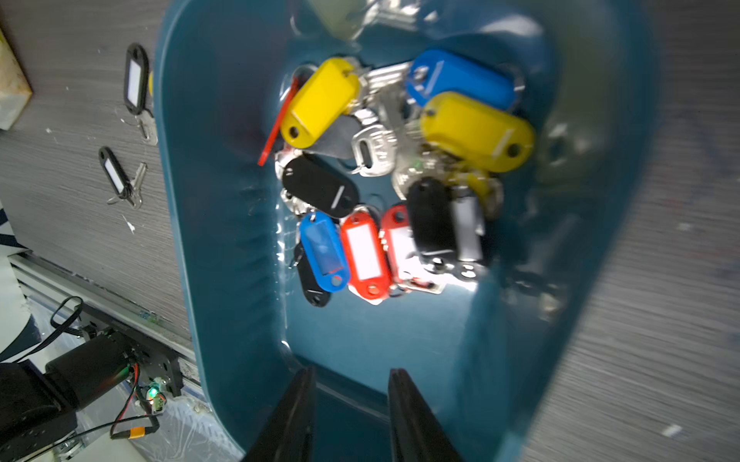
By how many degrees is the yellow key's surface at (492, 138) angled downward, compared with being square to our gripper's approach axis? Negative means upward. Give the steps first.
Normal (right, down, forward): (-0.32, 0.45, -0.83)
Fingers: (-0.03, -0.44, 0.90)
Result: 3
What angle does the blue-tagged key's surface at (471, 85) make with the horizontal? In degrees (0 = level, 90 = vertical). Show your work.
Normal (right, down, forward): (-0.25, 0.49, -0.84)
Up: (-0.36, 0.32, -0.87)
Result: 12°
